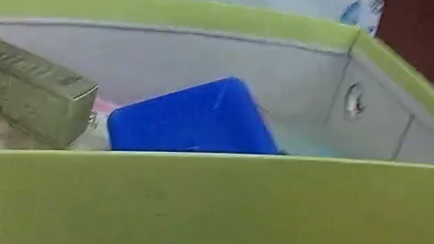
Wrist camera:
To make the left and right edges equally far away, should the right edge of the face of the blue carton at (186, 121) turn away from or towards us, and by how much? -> turn it 4° away from us
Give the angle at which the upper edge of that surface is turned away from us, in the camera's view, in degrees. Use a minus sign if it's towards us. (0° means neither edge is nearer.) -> 35
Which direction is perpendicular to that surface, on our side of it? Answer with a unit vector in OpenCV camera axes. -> [-0.01, -0.57, -0.82]
